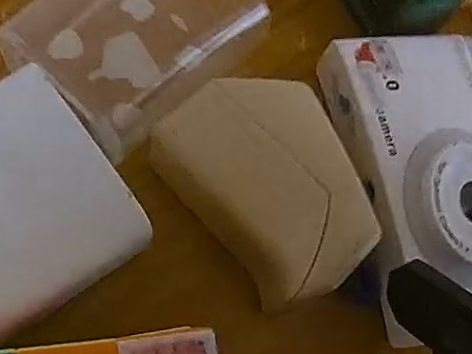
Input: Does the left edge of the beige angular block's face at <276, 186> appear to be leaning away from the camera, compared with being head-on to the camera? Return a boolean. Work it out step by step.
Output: Normal (right, down, forward): (0.25, -0.34, -0.91)
Result: False
